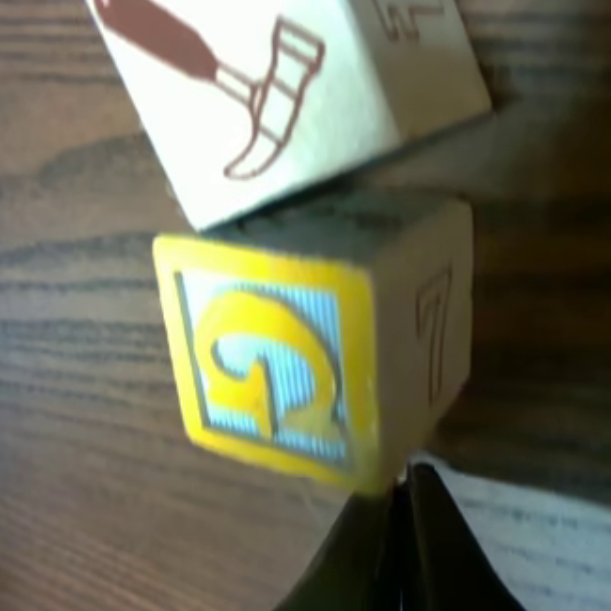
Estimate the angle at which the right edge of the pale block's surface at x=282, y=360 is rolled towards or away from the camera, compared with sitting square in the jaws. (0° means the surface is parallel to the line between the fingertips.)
towards by 22°
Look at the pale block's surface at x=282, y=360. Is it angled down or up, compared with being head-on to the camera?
down
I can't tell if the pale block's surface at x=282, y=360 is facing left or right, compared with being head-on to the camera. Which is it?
left
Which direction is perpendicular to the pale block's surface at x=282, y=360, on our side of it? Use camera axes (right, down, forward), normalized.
x=-0.51, y=0.38, z=-0.77
